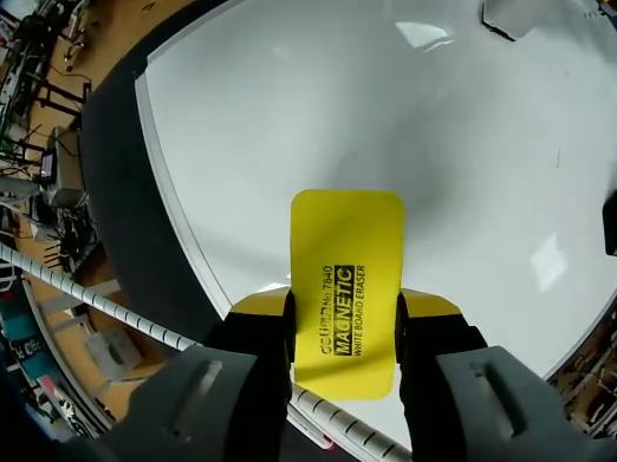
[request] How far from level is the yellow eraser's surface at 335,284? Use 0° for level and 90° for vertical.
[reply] 7 degrees.
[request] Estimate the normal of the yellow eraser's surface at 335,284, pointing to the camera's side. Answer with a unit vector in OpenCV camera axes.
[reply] [-0.08, 0.01, -1.00]
